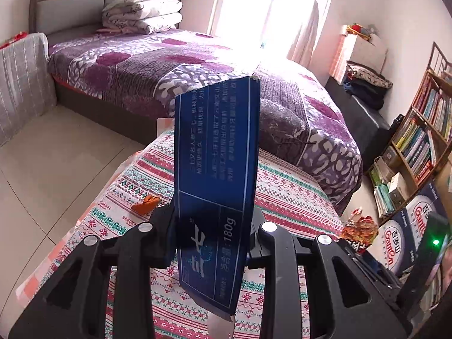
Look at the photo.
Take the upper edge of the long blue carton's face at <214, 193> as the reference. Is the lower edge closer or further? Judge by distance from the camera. Further
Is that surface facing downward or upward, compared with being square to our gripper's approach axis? Up
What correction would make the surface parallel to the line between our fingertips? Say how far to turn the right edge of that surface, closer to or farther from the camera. Turn it 40° farther from the camera
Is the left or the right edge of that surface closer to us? Right
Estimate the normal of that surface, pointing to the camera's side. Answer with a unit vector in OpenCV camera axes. [-0.55, 0.13, -0.83]
